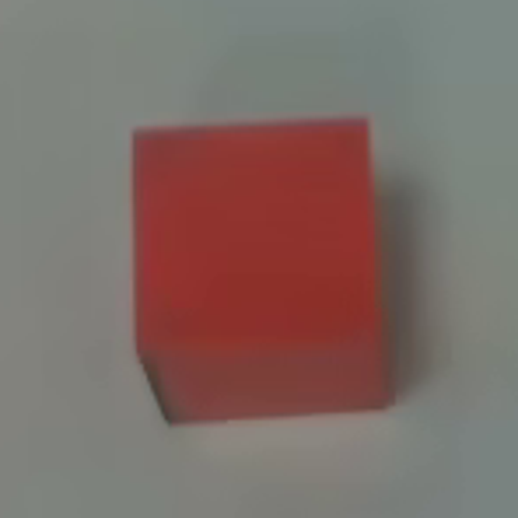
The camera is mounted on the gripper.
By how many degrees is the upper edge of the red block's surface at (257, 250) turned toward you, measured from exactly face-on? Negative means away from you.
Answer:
-21
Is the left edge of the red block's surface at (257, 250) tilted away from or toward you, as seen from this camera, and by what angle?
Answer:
Away from me by 7 degrees.
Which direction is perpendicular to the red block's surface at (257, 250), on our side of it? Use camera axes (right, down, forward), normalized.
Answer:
x=-0.11, y=-0.35, z=-0.93
